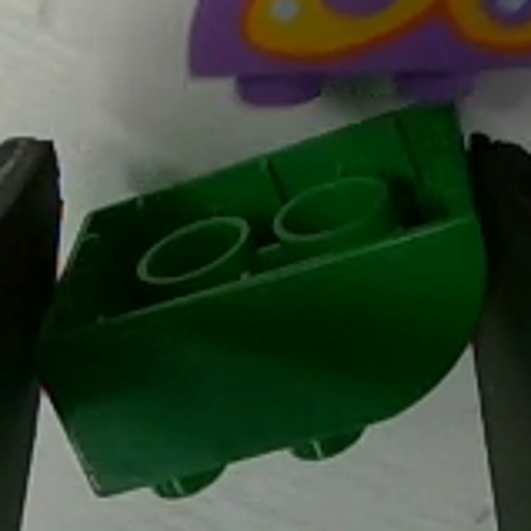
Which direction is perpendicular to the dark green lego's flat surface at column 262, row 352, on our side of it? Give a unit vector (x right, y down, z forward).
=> [0.03, 0.50, -0.87]
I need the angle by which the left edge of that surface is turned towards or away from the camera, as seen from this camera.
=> Towards by 2 degrees.
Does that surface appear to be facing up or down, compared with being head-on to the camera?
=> Down.
